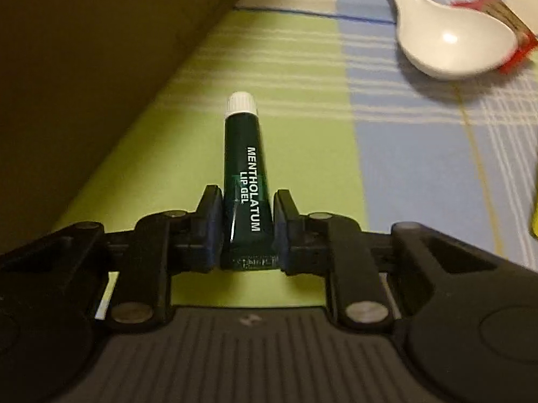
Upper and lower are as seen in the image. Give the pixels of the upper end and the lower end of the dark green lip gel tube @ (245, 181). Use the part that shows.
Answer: (240, 92) and (251, 271)
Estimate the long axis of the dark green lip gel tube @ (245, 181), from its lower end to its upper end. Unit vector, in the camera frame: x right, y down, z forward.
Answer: [-0.08, -0.76, 0.64]
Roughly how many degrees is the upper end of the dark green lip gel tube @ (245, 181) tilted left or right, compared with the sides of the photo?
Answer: left by 3°
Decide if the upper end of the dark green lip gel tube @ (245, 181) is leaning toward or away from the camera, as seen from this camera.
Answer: away
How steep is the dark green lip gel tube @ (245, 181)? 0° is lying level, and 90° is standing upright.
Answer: 21°
